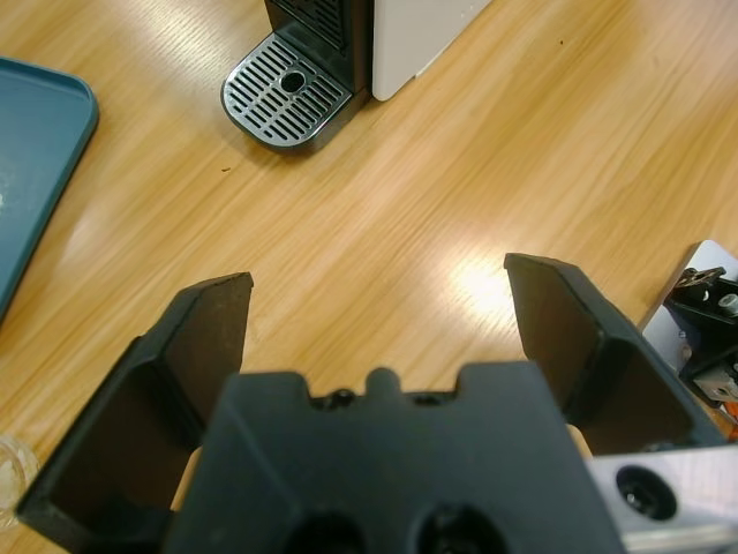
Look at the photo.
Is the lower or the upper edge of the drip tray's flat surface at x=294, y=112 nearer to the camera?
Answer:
the lower edge
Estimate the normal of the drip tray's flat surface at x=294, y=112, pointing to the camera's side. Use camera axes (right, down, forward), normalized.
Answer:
(0.01, -0.21, -0.98)
